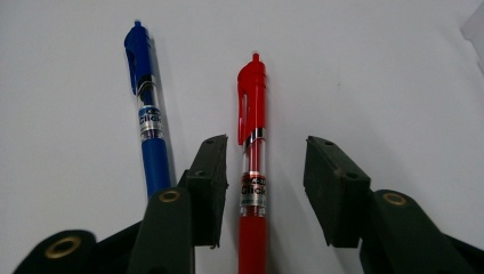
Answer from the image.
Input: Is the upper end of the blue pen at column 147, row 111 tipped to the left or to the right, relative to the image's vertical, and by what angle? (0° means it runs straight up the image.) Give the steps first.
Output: Ends: upper column 133, row 21; lower column 161, row 193
Result: 9 degrees left
